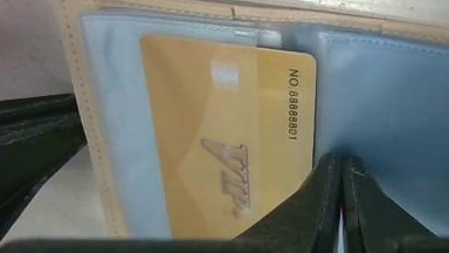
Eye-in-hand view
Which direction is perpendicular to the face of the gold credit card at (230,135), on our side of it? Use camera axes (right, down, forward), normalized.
[-0.40, 0.51, -0.76]

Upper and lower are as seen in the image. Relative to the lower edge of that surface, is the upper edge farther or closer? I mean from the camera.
Closer.

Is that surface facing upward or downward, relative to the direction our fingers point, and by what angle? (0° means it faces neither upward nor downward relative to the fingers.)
21 deg up.

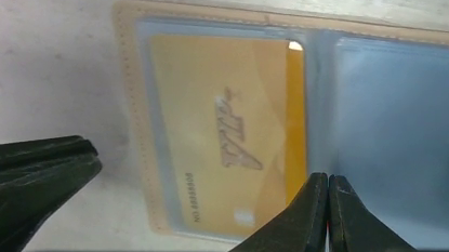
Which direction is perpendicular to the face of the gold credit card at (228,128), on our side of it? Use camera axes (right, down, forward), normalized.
[-0.50, 0.42, -0.76]

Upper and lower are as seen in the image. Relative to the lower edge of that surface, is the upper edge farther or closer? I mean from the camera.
Closer.

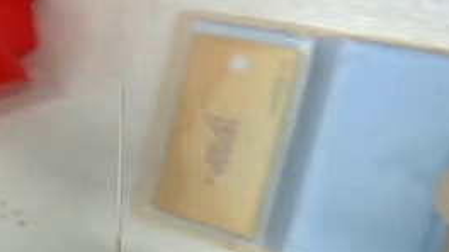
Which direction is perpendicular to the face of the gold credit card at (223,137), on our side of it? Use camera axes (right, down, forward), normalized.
[-0.52, -0.11, -0.85]

